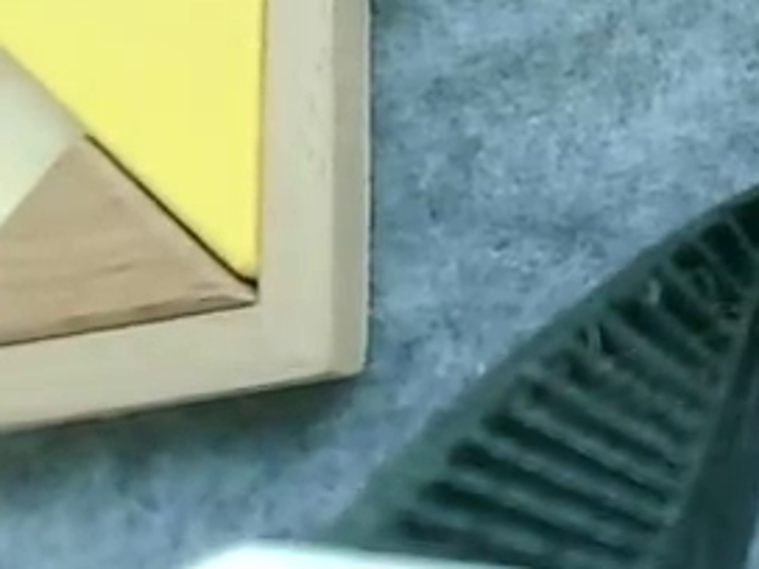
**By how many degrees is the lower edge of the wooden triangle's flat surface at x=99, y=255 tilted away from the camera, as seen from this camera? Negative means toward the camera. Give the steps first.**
Normal (right, down, forward): [-0.50, -0.06, -0.87]
Result: -7

